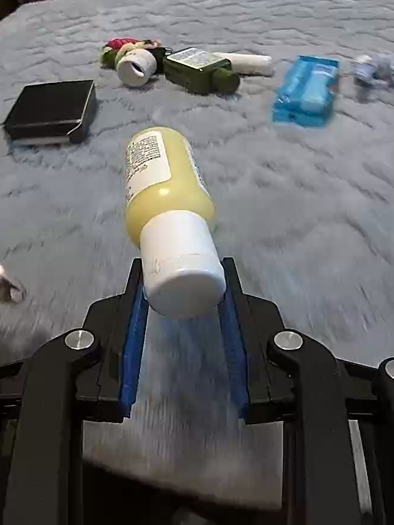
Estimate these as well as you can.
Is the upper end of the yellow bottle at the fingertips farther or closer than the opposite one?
farther
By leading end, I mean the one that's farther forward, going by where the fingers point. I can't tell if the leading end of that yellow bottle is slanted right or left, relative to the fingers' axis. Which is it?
left
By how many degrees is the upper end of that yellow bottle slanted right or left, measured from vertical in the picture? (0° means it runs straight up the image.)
left by 12°
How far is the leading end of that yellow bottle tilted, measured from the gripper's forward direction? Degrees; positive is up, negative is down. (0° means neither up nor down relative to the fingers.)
26
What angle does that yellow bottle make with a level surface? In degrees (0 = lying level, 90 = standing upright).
2°
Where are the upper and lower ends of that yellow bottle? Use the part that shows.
(150,127) and (191,316)
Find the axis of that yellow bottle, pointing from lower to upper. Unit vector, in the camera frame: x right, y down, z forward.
(-0.21, -0.79, 0.57)
